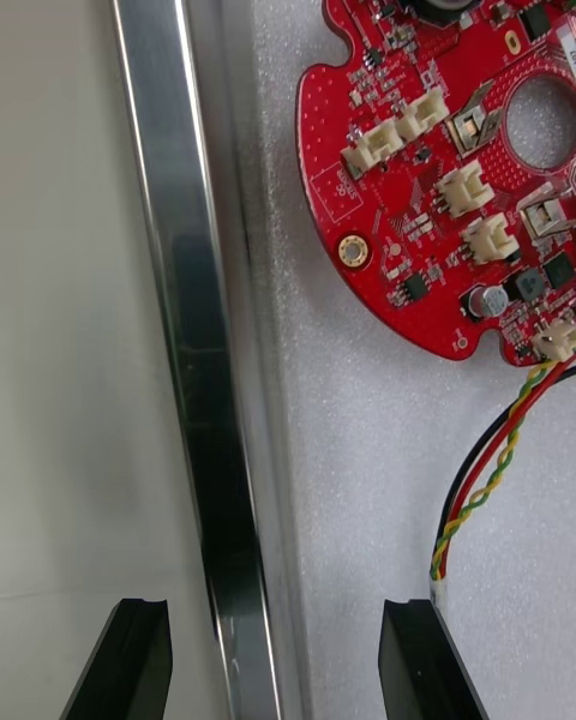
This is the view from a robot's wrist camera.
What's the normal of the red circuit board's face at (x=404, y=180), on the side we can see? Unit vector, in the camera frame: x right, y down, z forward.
x=0.22, y=0.11, z=-0.97
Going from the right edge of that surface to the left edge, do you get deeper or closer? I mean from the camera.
Closer.
